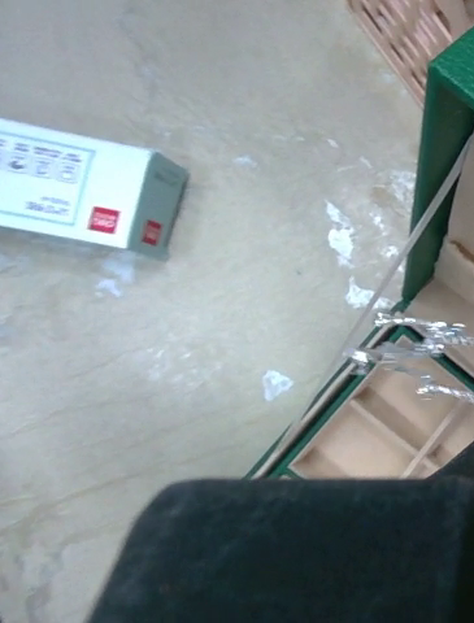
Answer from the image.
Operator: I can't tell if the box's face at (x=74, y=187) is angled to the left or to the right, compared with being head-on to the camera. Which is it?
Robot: left
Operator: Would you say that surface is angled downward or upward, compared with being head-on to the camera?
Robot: up
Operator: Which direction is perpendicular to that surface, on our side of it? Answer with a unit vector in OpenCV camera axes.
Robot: [-0.37, -0.09, -0.93]
